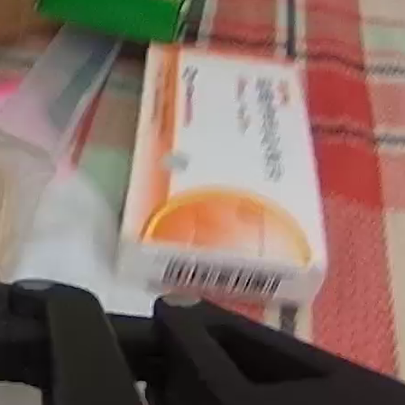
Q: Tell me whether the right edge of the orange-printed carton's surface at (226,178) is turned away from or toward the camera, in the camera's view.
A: away from the camera
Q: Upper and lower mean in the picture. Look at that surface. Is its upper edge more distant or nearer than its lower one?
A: more distant
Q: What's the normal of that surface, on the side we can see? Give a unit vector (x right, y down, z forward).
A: (0.21, -0.68, -0.71)
